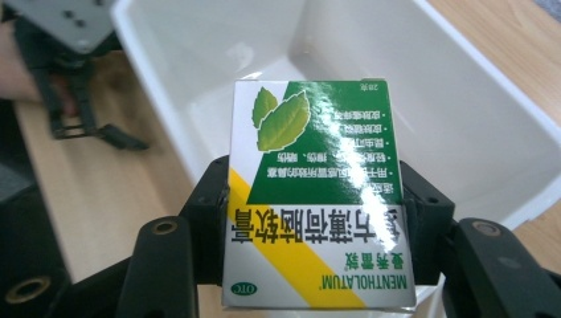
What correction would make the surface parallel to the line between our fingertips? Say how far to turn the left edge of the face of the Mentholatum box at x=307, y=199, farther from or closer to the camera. Turn it 3° closer to the camera
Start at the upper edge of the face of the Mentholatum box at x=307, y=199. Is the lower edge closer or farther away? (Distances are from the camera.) Closer
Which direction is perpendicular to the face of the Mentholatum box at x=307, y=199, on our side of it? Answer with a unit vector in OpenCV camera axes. x=-0.05, y=-0.33, z=-0.94
